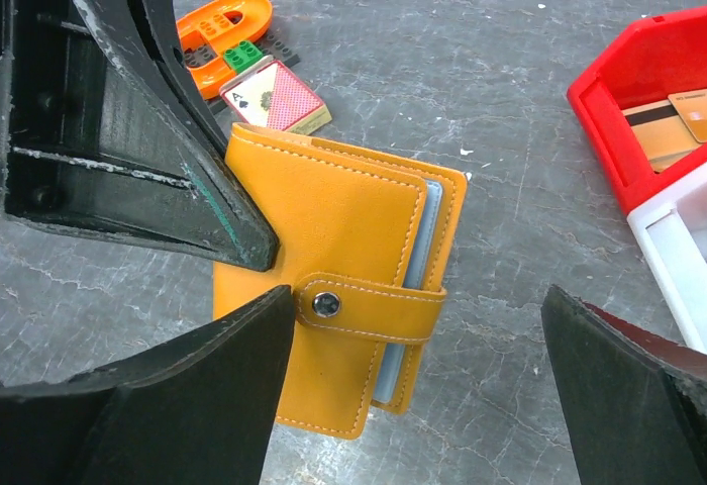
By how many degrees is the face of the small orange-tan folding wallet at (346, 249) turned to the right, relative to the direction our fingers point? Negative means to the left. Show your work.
Normal (right, down, forward): [-0.18, 0.20, -0.96]
Fingers: [0.10, -0.77, 0.63]
Result: -2

